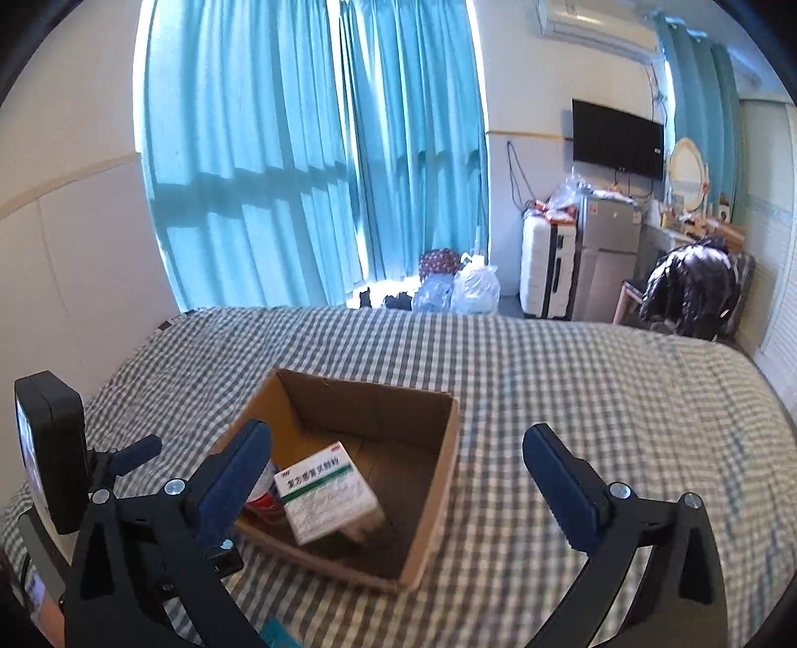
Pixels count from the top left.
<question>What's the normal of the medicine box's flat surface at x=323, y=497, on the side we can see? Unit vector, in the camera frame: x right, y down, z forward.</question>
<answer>x=-0.14, y=-0.80, z=-0.59</answer>
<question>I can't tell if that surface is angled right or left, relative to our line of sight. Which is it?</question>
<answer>Left.</answer>
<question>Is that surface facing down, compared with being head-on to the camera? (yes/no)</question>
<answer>No.</answer>
